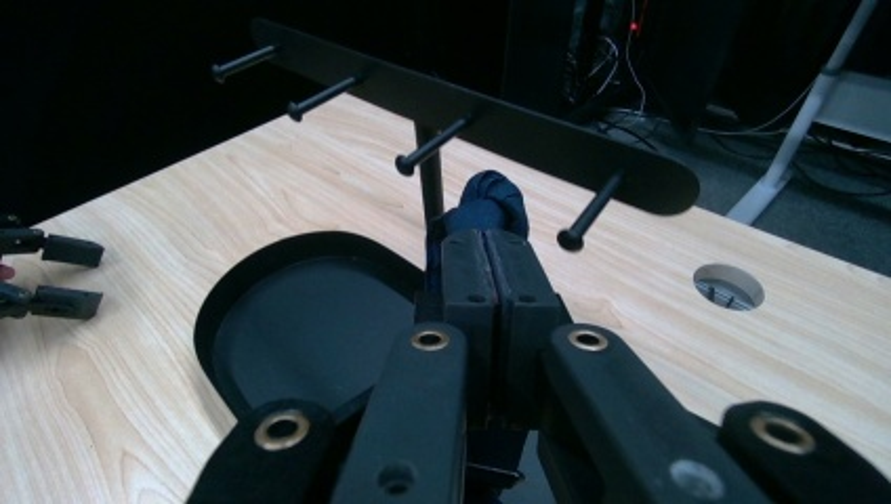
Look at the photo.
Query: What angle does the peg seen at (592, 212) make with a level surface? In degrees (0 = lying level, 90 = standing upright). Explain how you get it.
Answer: Ends: upper (620, 173); lower (564, 249)
Axis, lower to upper (right, down, forward): x=0.59, y=-0.61, z=0.54
Up: x=-0.06, y=-0.73, z=-0.68
Result: 2°.
